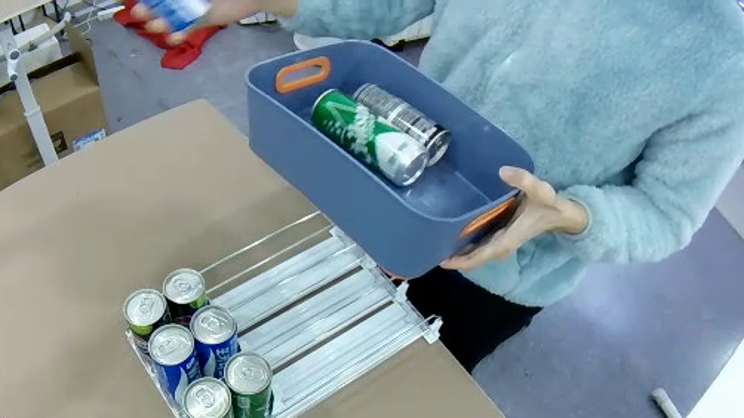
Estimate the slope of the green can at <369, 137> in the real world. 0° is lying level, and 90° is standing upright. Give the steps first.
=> Ends: right <421, 174>; left <315, 102>
Axis, left to right (right, down, forward): (0.74, 0.57, -0.34)
Up: (0.18, -0.68, -0.72)
Result: 0 degrees
